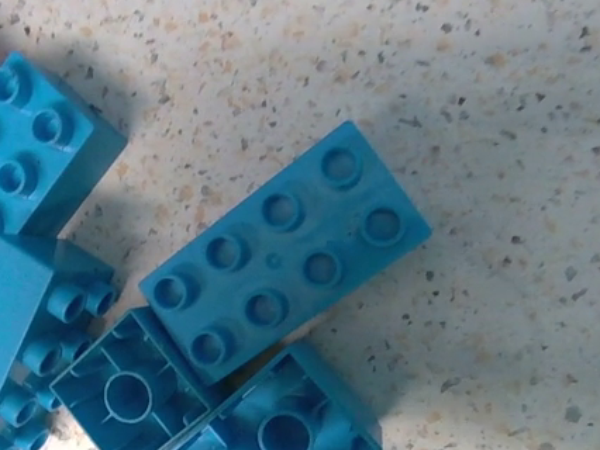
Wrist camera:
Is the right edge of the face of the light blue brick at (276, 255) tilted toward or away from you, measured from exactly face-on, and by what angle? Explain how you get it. Normal (right, down, forward): [-0.14, -0.08, -0.99]
Result: toward by 10°
